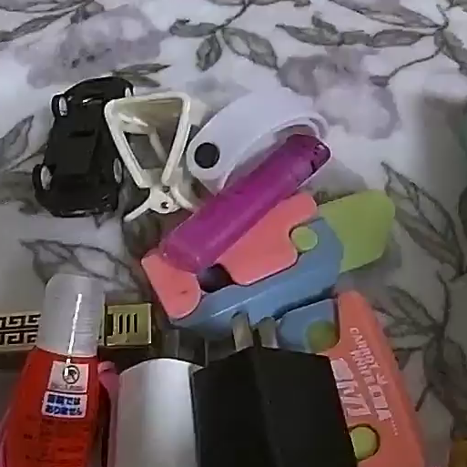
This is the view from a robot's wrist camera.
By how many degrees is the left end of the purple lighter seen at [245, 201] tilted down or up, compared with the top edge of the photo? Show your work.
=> Ends: left [170, 264]; right [321, 138]
Result: Down by 40°.
